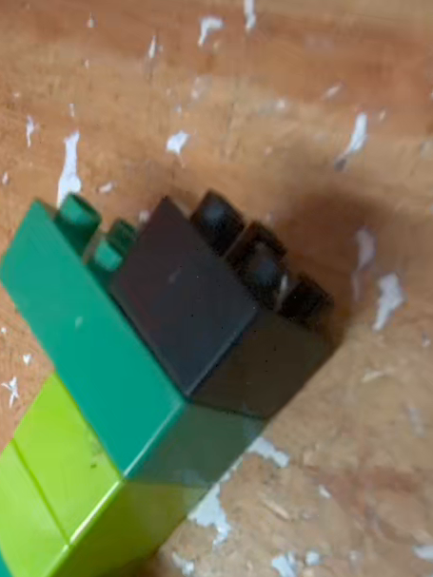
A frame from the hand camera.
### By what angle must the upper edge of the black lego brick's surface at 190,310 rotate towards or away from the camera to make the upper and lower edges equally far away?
Turn it towards the camera by 20 degrees.

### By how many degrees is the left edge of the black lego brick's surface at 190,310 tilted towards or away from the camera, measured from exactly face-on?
Away from the camera by 32 degrees.

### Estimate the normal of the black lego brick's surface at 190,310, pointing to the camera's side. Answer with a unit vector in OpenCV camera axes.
x=-0.48, y=-0.32, z=-0.82

